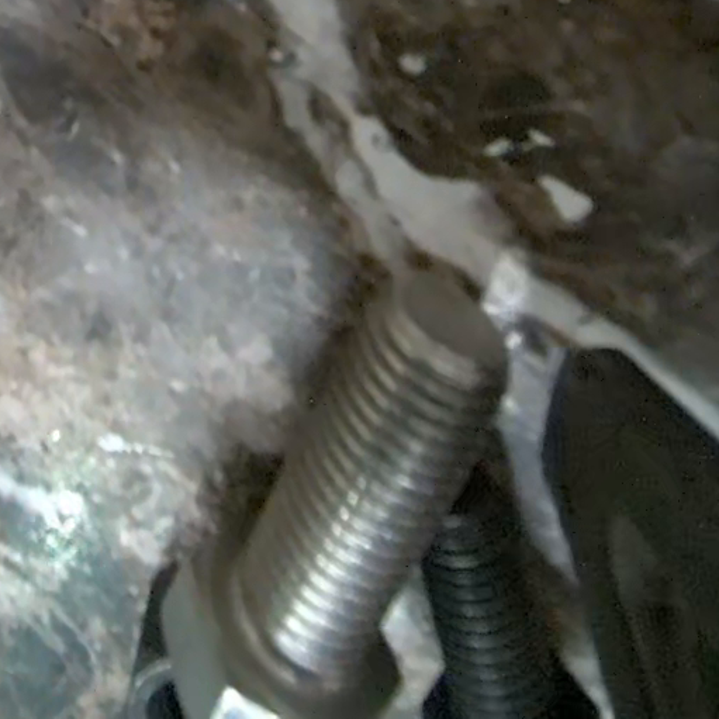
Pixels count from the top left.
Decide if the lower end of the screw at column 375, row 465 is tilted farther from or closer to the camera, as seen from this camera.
farther from the camera

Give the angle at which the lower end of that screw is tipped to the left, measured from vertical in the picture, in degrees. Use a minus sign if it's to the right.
29

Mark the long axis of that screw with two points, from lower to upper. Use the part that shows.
column 269, row 659 and column 470, row 292

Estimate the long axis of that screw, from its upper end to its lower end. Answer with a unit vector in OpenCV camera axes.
(-0.43, 0.69, 0.58)

